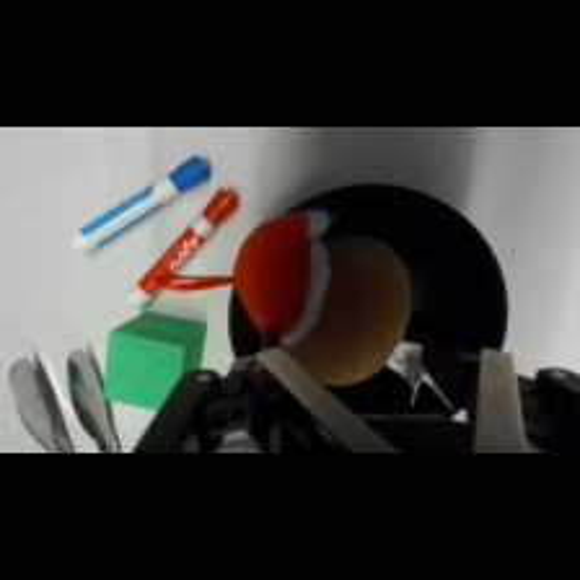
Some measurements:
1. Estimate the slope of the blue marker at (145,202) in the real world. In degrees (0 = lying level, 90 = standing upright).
0°
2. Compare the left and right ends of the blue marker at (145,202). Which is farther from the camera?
the left end
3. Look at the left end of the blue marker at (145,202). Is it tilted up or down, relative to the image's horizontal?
down
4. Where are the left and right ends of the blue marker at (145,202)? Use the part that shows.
(75,246) and (209,161)
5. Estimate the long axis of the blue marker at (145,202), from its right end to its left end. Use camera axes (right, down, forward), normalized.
[-0.87, 0.47, 0.13]
